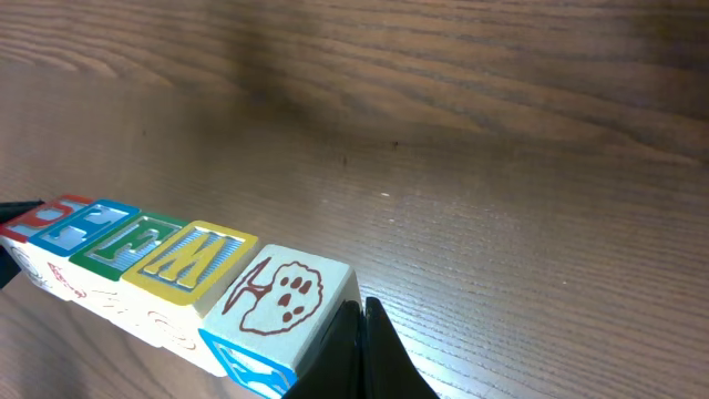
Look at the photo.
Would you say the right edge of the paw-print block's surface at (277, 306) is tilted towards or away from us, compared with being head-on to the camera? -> towards us
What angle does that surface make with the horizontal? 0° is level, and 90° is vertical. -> 45 degrees
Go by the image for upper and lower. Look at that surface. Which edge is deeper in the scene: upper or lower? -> the upper edge
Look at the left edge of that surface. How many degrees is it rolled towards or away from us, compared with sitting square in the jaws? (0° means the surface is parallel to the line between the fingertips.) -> 8 degrees away from us
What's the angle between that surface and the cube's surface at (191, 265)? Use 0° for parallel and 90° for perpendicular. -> 6 degrees
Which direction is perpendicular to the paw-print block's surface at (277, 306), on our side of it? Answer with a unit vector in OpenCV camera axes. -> x=-0.14, y=-0.75, z=-0.65
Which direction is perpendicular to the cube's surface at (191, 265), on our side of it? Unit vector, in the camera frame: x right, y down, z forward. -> x=-0.15, y=-0.81, z=-0.57
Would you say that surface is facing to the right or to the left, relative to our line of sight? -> to the left
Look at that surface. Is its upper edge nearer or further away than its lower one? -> further away
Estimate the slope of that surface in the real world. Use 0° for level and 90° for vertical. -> 50 degrees
